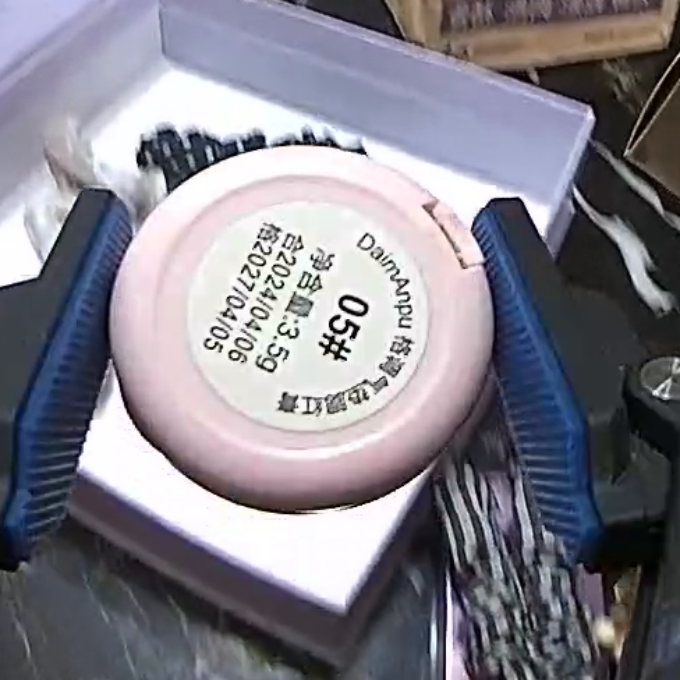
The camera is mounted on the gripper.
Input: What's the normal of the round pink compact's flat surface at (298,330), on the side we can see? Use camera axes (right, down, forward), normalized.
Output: [0.05, -0.23, -0.97]
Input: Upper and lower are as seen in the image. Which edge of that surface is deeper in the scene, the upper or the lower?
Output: The upper edge
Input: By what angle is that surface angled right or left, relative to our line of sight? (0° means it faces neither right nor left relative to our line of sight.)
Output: 0 degrees
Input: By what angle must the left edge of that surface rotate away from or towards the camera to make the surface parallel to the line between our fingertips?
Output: Turn it 1 degree towards the camera
